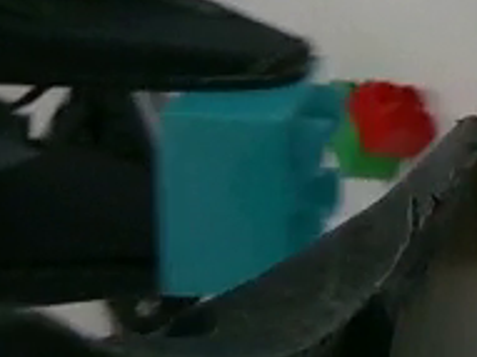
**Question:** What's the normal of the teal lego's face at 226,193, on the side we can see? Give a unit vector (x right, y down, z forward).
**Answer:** x=-0.21, y=0.42, z=-0.88

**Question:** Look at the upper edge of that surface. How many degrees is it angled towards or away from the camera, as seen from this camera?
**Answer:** towards by 26 degrees

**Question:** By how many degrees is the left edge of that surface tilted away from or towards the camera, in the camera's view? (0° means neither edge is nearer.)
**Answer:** away by 14 degrees

